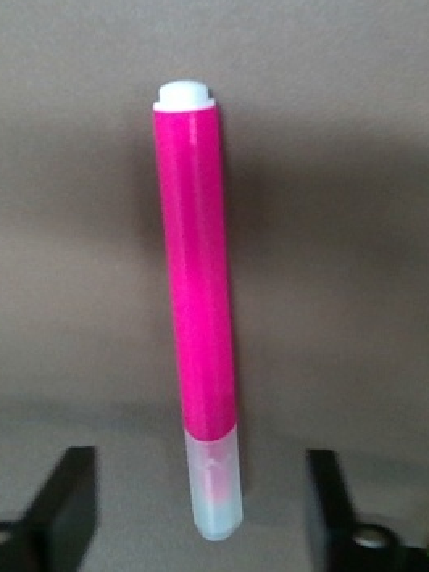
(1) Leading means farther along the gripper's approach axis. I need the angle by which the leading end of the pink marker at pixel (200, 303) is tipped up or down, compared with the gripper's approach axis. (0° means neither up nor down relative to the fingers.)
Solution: down by 74°
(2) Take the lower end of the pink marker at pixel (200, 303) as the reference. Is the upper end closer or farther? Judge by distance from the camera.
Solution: closer
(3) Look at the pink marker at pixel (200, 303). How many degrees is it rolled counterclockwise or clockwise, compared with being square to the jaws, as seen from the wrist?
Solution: counterclockwise by 2°
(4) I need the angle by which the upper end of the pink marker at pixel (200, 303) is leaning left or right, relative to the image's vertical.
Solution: left by 4°
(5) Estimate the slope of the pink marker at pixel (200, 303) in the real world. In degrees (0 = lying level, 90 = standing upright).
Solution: 2°
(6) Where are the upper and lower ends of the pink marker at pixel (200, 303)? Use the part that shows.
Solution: (183, 80) and (219, 540)
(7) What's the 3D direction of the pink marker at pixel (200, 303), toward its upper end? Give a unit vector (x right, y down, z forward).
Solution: (-0.06, -0.90, -0.42)
